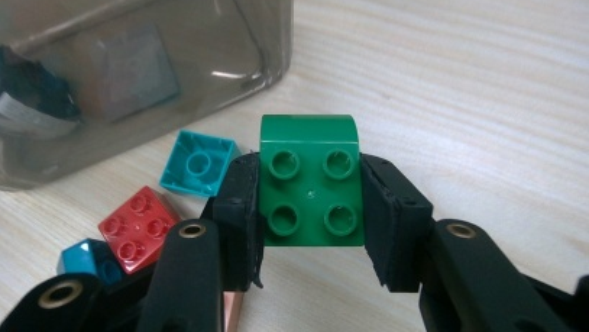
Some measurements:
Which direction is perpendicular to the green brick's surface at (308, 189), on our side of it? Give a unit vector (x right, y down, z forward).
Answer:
[0.01, -0.09, -1.00]
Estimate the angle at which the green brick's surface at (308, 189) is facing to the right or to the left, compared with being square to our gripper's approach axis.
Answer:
left by 3 degrees
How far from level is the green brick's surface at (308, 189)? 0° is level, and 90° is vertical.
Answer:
15 degrees
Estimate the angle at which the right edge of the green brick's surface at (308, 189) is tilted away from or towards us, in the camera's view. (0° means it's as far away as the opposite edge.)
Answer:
away by 3 degrees
